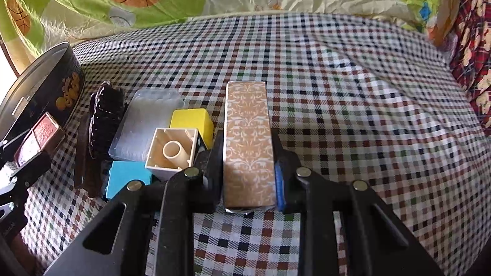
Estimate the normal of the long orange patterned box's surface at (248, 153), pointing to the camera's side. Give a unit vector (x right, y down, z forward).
(-0.04, -0.47, -0.88)

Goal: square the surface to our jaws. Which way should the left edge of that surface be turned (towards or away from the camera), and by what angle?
turn it towards the camera by 2°

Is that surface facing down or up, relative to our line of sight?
up

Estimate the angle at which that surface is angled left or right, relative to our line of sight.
left by 2°

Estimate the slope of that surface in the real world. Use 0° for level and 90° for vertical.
3°

